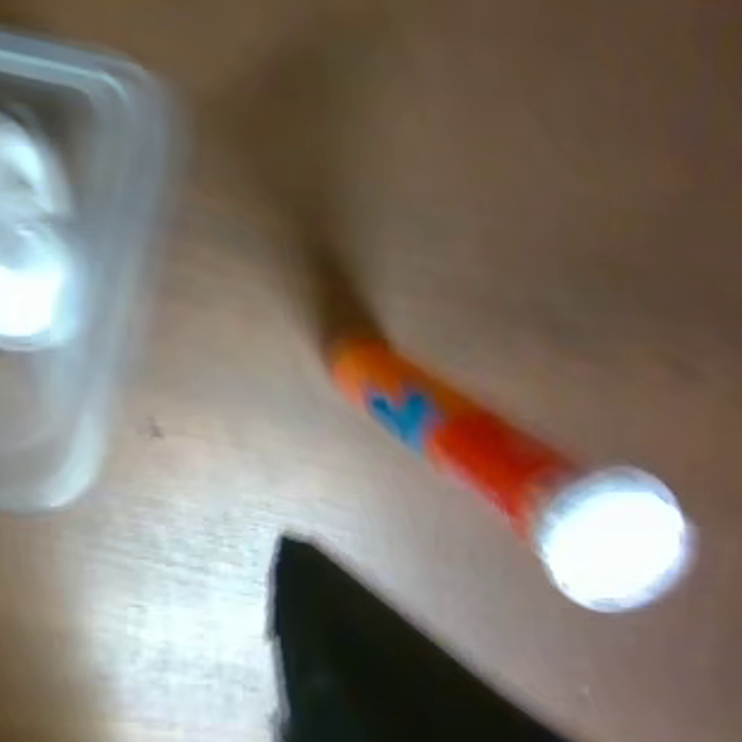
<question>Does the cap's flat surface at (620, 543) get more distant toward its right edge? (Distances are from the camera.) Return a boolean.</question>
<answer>True</answer>
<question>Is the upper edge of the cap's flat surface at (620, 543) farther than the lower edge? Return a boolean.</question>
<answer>False</answer>
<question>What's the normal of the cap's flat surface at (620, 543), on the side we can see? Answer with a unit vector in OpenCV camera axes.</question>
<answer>x=0.41, y=0.34, z=-0.85</answer>
